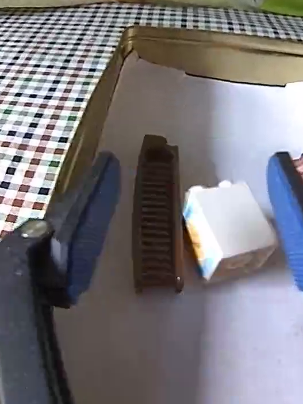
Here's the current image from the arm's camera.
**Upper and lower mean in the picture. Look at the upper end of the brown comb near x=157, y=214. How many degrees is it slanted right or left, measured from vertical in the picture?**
0 deg

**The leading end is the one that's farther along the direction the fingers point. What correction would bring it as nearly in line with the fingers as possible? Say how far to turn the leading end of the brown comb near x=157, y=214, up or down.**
turn it down by 17 deg

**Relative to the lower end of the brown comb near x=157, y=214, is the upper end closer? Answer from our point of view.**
no

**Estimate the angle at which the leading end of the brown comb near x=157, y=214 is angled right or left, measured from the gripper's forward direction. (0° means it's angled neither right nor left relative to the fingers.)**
left by 3 deg

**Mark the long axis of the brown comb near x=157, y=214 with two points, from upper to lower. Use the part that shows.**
x=157, y=135 and x=157, y=293

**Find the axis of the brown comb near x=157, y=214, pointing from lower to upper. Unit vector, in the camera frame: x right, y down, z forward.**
[0.02, -0.80, 0.59]

